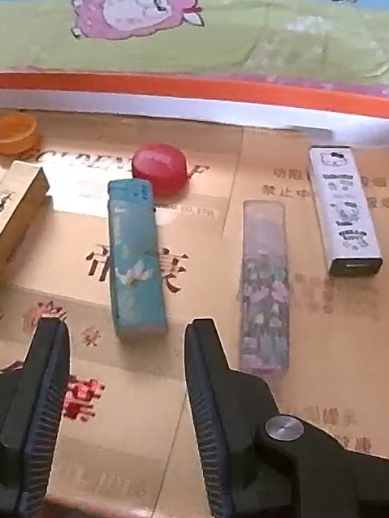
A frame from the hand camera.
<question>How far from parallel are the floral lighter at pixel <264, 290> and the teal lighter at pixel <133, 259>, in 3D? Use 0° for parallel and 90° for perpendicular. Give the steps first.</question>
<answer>Ends: upper <263, 199>; lower <263, 382>
Axis, lower to upper (right, down, forward): x=0.06, y=-0.86, z=0.50
Other ends: upper <129, 178>; lower <136, 339>
Other axis, lower to upper: x=-0.11, y=-0.85, z=0.52
Result: 10 degrees</answer>
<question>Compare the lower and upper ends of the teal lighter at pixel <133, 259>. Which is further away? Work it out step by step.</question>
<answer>Ends: upper <129, 178>; lower <136, 339>
Axis, lower to upper (right, down, forward): x=-0.11, y=-0.85, z=0.52
Result: the upper end</answer>
